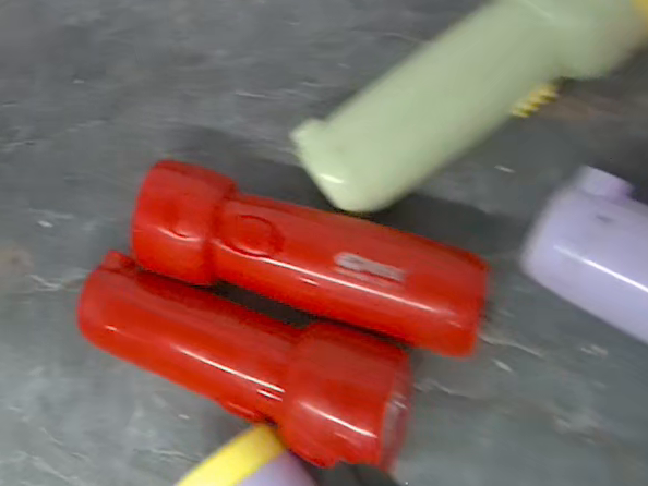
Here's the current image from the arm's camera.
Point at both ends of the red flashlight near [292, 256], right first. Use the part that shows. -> [481, 318] and [135, 205]
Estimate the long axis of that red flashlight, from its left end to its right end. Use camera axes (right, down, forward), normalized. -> [0.96, 0.26, -0.14]
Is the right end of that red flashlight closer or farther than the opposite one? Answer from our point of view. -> Closer
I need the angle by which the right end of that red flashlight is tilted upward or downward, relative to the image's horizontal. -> Down by 18 degrees
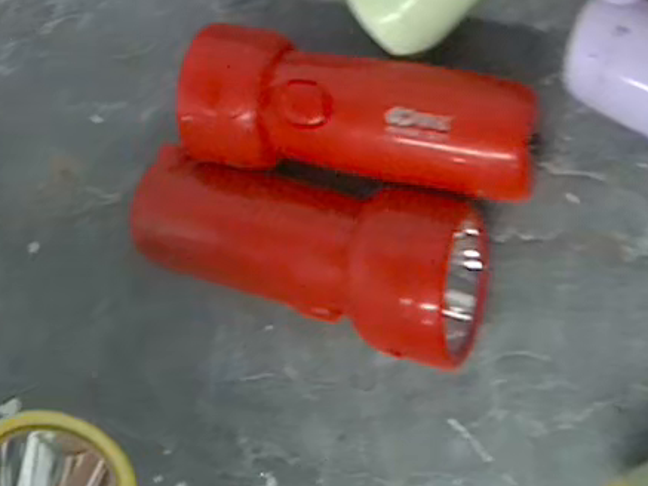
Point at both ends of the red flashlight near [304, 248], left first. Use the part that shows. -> [133, 198] and [484, 300]
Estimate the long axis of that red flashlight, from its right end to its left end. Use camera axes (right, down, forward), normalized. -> [-0.86, -0.20, 0.47]
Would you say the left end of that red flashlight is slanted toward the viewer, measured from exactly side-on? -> Nope
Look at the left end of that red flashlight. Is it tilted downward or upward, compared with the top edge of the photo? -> Up
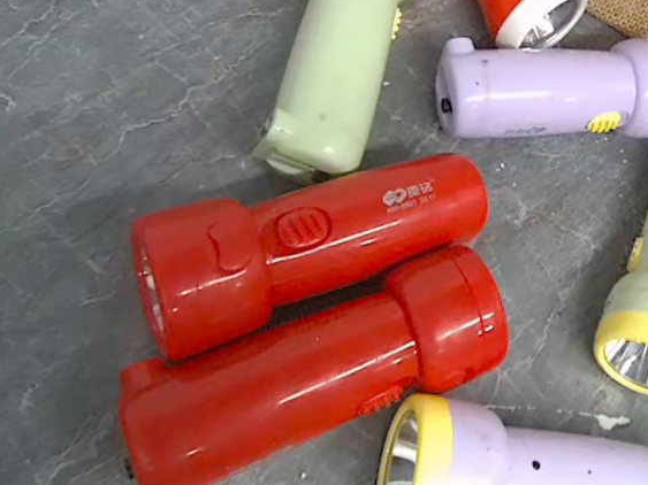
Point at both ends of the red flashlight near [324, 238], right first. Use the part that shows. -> [483, 182] and [142, 302]
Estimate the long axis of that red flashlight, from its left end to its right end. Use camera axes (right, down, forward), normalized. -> [0.90, -0.29, 0.33]
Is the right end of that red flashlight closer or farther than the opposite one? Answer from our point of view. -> Farther
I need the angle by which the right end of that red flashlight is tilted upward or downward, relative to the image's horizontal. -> Up by 19 degrees
